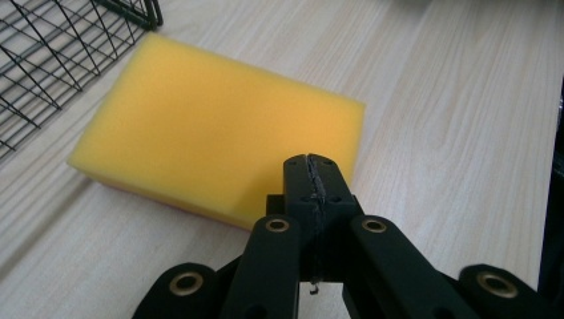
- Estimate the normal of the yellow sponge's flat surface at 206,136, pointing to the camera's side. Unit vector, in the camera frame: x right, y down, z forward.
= x=0.17, y=-0.34, z=-0.92
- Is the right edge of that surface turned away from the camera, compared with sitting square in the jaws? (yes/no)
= yes
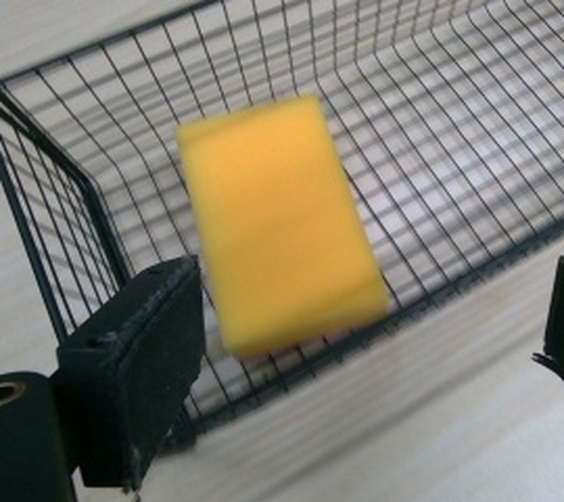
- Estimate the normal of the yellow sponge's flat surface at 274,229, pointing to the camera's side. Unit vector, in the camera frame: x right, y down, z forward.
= x=-0.11, y=-0.31, z=-0.94
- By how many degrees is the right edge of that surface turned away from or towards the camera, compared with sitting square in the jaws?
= 0°
